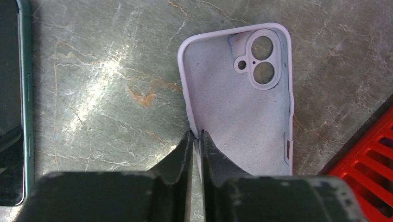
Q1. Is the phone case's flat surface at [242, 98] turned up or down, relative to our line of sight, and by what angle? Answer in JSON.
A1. {"direction": "down", "degrees": 15}

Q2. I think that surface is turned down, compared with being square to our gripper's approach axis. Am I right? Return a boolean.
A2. false

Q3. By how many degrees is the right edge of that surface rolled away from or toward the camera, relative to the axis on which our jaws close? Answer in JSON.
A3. {"direction": "away", "degrees": 7}

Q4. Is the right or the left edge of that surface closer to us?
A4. left

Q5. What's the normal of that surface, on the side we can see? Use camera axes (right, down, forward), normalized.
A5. x=0.12, y=0.31, z=-0.94

